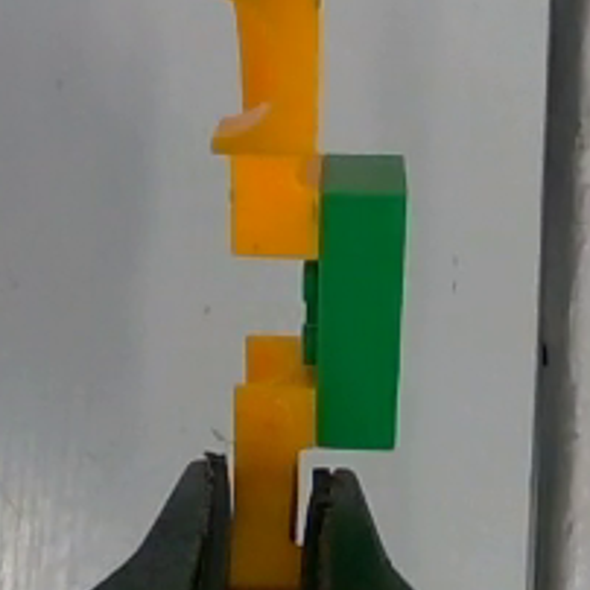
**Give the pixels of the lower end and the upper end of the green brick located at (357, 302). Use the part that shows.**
(351, 448) and (364, 155)

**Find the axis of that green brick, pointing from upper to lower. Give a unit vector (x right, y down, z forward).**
(-0.02, 0.91, 0.41)

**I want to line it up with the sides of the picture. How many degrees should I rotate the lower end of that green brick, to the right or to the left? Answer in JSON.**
{"turn": "right", "degrees": 3}

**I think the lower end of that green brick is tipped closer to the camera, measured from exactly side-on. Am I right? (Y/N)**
N

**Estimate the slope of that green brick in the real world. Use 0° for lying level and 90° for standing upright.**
23 deg.

